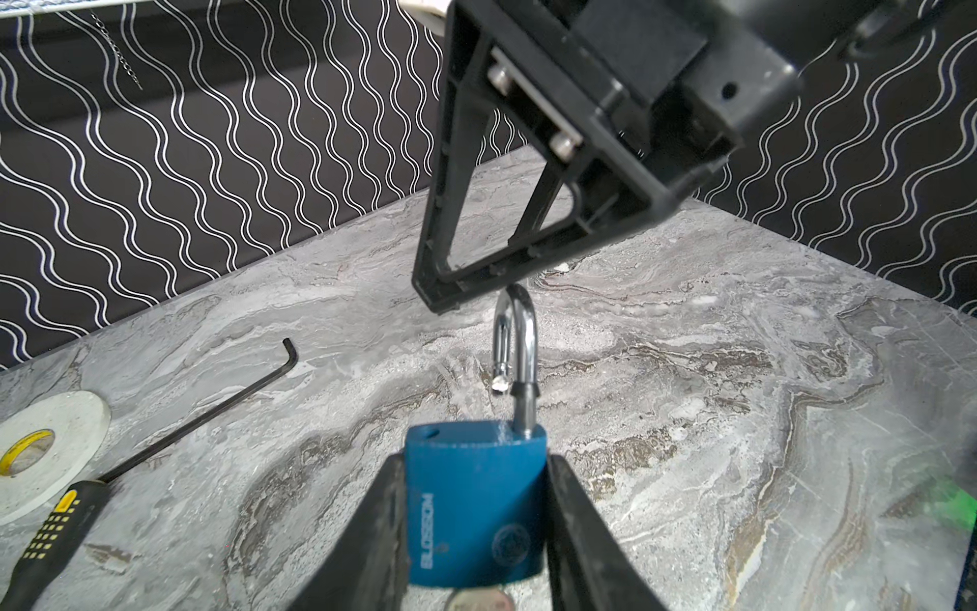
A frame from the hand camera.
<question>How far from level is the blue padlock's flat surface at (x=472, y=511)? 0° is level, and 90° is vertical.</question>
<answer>40°</answer>
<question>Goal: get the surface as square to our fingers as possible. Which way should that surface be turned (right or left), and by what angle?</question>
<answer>turn it 1° left</answer>
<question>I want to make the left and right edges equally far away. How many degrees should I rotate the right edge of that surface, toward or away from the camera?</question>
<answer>0°</answer>
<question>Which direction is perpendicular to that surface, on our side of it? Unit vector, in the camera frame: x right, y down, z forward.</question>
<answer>x=0.05, y=-0.05, z=-1.00</answer>
